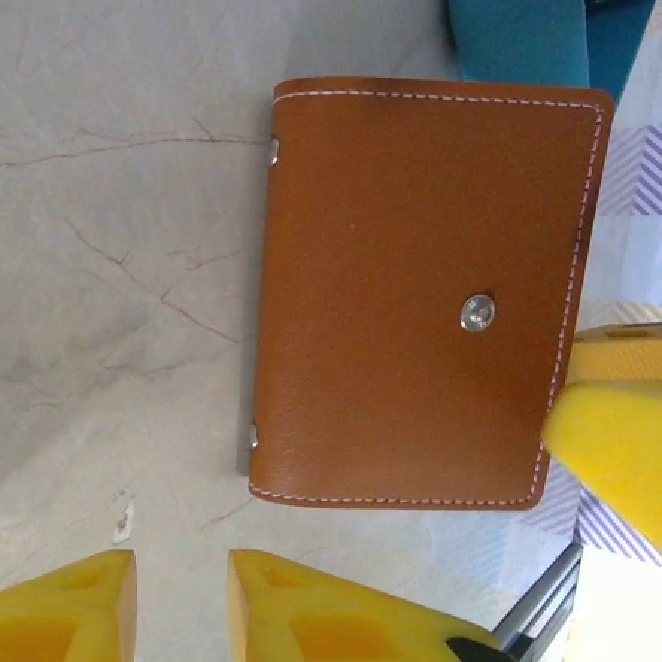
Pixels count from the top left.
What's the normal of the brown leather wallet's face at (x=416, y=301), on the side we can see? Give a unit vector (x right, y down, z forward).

x=0.22, y=0.19, z=-0.96

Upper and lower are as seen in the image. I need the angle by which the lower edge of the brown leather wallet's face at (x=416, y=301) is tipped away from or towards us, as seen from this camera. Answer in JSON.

{"direction": "away", "degrees": 9}

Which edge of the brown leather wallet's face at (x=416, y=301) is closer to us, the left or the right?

Left.

